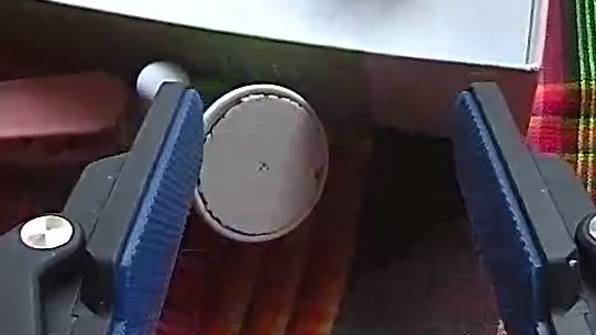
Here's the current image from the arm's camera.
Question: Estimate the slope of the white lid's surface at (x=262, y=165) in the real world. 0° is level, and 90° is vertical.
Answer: 53 degrees

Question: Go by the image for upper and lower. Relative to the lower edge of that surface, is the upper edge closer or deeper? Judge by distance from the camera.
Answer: Closer

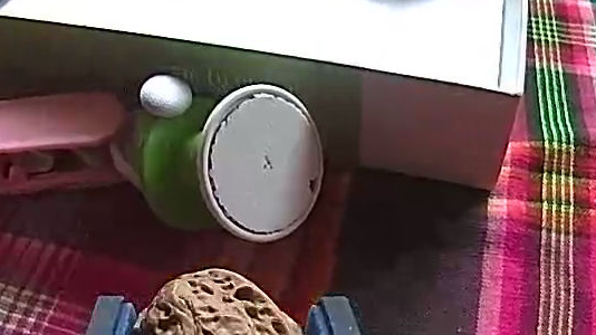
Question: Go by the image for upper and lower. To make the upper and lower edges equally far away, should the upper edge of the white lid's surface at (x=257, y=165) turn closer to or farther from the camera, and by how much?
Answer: 0 degrees

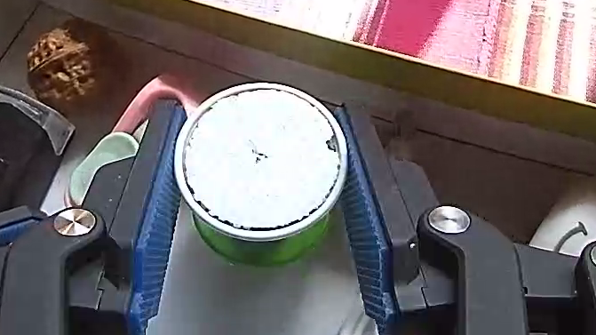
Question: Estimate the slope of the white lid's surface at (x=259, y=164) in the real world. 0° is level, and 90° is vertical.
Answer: 6 degrees

